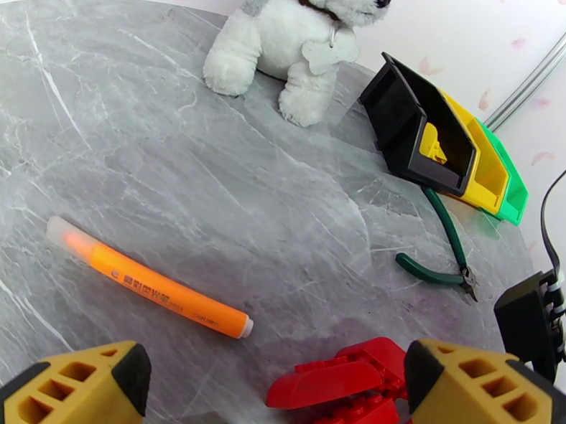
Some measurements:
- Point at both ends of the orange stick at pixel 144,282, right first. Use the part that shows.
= 251,330 and 47,223
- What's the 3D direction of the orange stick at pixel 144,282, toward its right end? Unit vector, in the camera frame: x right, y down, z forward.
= (0.88, 0.44, 0.19)
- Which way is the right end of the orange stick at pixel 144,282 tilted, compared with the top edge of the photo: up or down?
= down
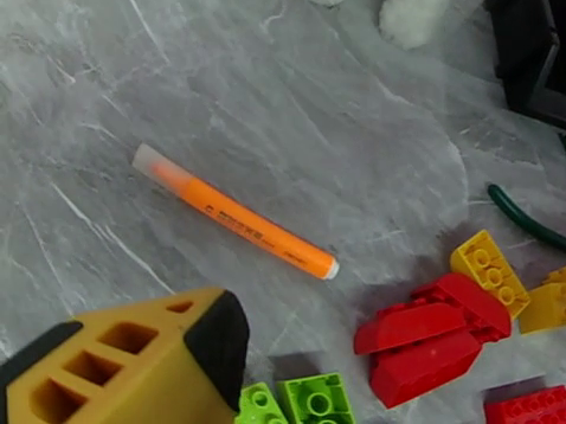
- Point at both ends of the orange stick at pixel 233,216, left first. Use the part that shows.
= 136,151 and 337,273
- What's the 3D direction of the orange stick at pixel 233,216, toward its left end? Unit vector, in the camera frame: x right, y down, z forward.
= (-0.87, -0.48, -0.13)
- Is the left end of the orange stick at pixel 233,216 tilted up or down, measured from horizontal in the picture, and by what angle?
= up by 31 degrees
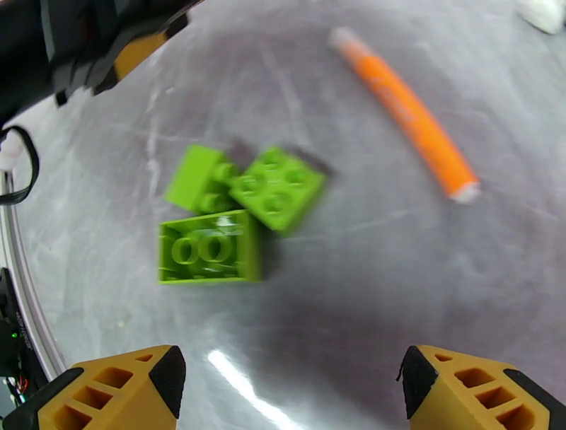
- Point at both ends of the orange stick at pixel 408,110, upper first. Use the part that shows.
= 334,28 and 471,201
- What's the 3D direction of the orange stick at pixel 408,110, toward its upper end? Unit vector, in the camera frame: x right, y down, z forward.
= (-0.39, -0.85, 0.35)
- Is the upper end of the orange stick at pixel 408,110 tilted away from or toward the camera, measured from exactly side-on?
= away from the camera
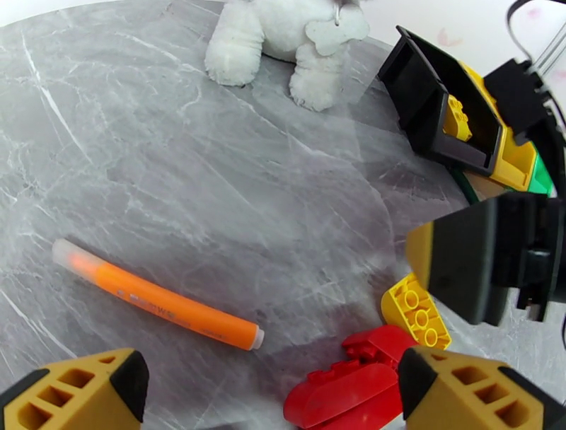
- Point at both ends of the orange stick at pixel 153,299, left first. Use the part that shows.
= 53,245 and 262,341
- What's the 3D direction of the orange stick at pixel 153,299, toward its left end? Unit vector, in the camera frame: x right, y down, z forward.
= (-0.92, -0.38, -0.12)
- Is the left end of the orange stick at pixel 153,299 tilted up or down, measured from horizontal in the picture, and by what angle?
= up by 25 degrees
